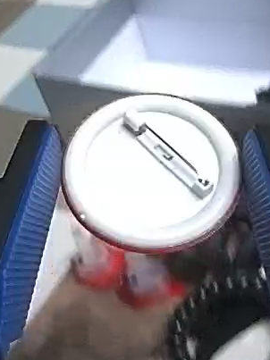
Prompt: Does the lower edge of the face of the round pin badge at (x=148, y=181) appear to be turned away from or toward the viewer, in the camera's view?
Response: Toward the viewer

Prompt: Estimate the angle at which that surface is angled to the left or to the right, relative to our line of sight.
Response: 1 degree to the right

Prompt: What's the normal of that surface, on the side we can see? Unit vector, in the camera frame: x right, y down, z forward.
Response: (-0.01, -0.40, -0.92)

